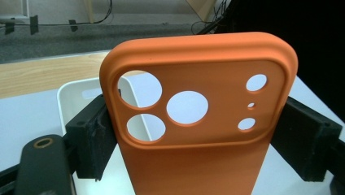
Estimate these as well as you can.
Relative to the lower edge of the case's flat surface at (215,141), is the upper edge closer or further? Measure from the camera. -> closer
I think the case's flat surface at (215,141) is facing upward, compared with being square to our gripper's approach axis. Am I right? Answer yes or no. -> no
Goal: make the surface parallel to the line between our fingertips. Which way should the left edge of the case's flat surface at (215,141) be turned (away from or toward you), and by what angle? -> turn it 1 deg away from me
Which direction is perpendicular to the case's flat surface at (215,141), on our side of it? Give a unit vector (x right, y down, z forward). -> x=0.01, y=0.48, z=-0.88
